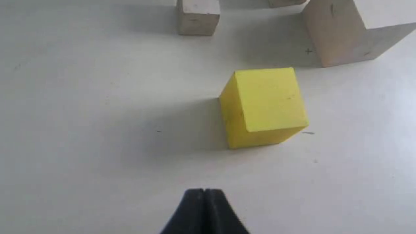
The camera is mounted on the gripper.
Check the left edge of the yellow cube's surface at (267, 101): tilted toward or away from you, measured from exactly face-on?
toward
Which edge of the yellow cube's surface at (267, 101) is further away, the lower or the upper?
the upper edge
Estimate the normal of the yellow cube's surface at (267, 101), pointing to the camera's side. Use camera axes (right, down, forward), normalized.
x=0.19, y=-0.34, z=-0.92
